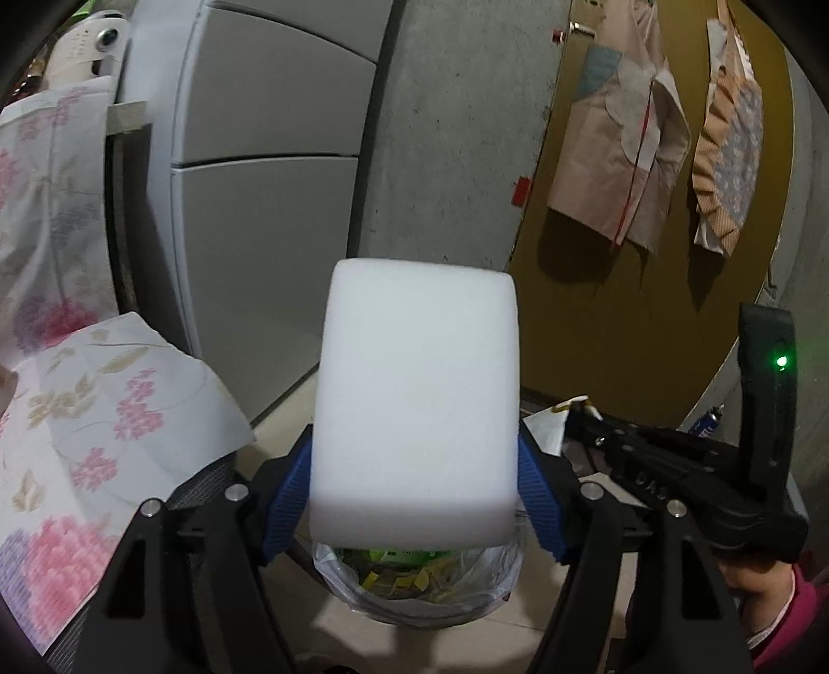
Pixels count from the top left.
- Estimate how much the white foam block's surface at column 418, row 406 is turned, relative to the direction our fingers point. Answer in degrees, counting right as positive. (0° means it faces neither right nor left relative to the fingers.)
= 5
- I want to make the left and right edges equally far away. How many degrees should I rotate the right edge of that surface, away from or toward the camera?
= Turn it toward the camera by 6°
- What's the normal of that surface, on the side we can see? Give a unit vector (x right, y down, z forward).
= [0.08, -0.33, -0.94]
